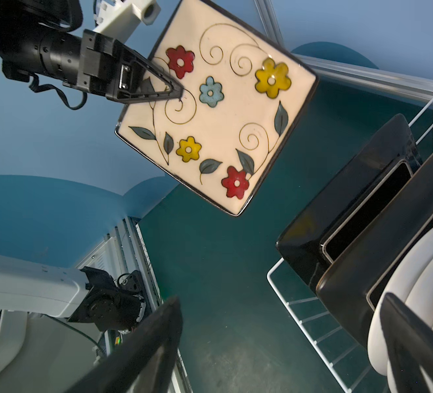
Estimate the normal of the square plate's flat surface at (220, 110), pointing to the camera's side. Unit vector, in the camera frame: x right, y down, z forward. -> [-0.31, 0.15, -0.94]
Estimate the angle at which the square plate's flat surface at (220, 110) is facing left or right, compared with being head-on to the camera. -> 17 deg left
